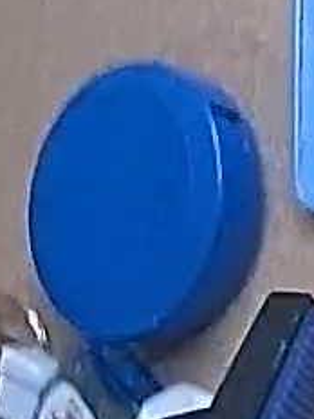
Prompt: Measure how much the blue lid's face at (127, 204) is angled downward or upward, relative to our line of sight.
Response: Upward by 12°.

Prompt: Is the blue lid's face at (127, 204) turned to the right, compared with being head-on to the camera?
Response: No.

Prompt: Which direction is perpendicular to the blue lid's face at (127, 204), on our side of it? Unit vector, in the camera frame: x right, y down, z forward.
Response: [-0.67, -0.15, -0.73]

